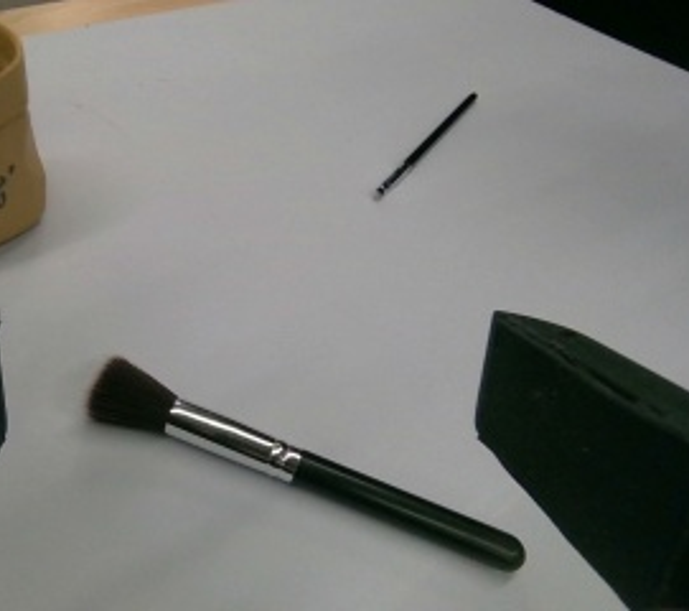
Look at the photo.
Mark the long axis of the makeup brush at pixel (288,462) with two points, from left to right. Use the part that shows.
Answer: (94,383) and (524,557)
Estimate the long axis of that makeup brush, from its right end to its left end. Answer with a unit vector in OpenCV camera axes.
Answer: [-0.94, -0.34, -0.08]
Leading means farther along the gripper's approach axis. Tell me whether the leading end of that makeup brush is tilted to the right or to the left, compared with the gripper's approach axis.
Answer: to the left
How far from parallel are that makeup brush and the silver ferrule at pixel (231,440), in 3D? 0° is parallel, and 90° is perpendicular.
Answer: 1 deg
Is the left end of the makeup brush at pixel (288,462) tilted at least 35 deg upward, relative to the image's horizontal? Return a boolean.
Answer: false
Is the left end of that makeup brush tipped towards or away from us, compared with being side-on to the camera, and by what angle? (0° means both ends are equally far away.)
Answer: 6 deg towards us
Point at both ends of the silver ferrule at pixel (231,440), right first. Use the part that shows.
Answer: (297,466) and (168,415)
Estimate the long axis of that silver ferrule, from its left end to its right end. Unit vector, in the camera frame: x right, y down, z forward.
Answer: [0.94, 0.34, 0.10]
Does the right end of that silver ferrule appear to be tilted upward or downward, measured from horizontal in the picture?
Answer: downward
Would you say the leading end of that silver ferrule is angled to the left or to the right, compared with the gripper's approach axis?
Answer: to the left
